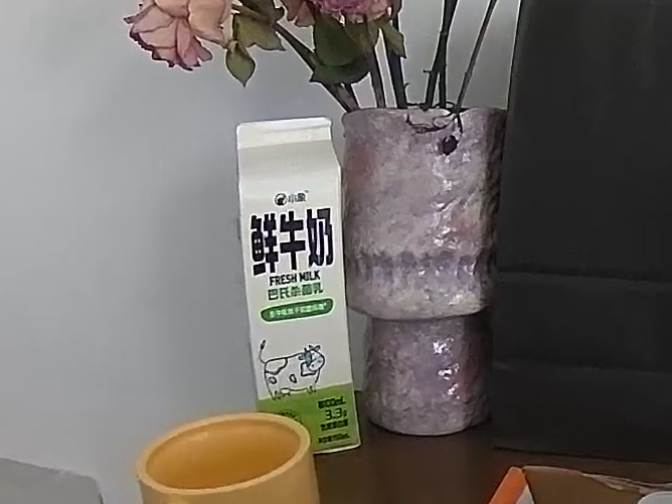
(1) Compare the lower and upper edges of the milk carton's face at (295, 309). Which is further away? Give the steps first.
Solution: Normal (right, down, forward): x=0.19, y=0.12, z=-0.97
Result: Lower.
